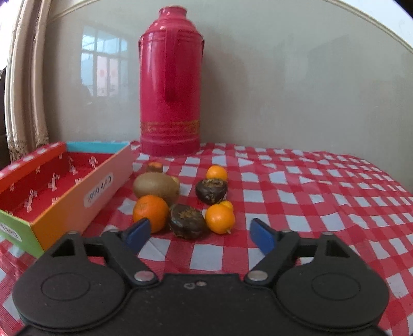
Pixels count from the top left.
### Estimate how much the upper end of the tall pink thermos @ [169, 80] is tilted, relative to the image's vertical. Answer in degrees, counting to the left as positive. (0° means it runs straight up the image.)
0

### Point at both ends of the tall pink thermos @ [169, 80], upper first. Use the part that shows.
[171, 5] and [171, 156]

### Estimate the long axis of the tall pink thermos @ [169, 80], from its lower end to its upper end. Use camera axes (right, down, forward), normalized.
[0.03, -0.90, -0.43]

